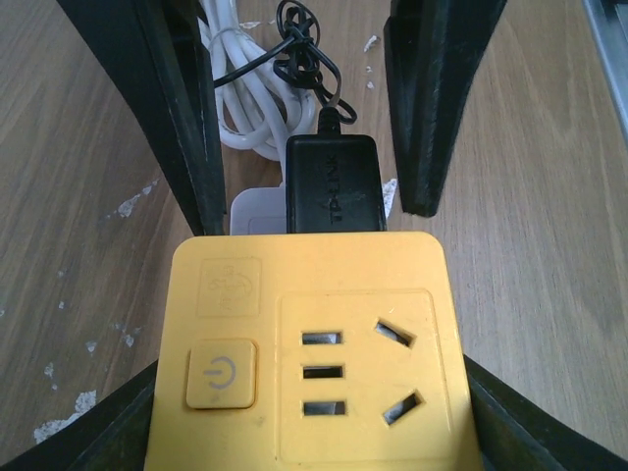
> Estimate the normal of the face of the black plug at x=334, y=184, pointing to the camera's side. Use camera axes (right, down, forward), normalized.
x=0.02, y=-0.42, z=-0.91
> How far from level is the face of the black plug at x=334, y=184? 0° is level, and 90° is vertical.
1°
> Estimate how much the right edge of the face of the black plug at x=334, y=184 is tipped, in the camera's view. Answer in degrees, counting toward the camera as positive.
-4
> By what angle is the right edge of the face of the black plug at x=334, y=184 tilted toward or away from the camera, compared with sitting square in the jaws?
1° away
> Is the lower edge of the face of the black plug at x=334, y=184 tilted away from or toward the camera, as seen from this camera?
Toward
